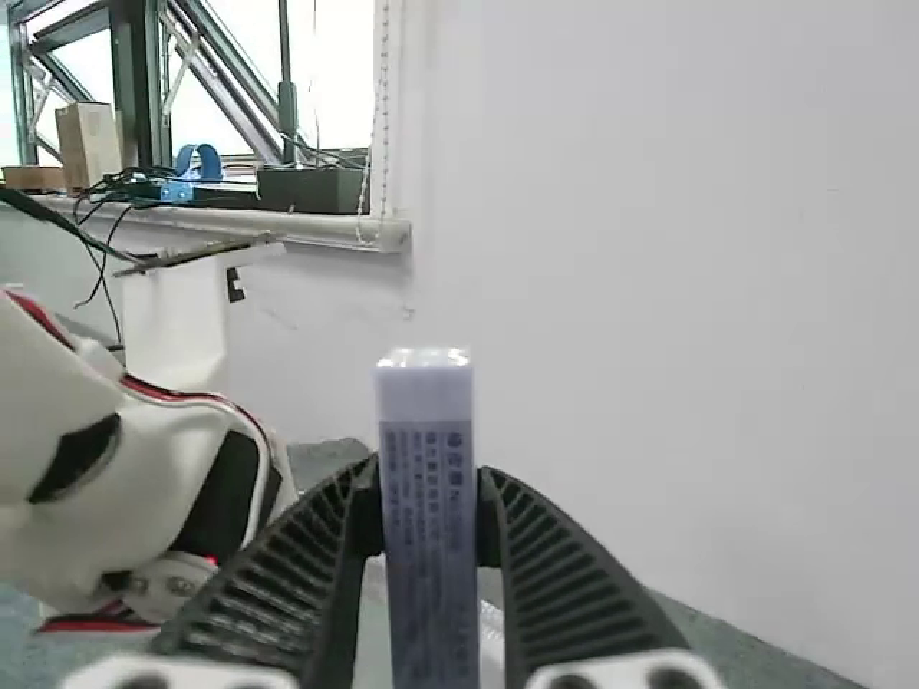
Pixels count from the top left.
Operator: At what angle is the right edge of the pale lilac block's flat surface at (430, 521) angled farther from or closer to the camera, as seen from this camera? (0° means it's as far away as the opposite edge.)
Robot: 6° closer
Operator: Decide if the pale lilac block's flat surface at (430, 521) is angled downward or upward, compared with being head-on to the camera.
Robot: Down
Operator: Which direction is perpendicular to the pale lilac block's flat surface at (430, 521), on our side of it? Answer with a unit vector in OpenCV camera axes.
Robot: x=-0.05, y=0.24, z=-0.97
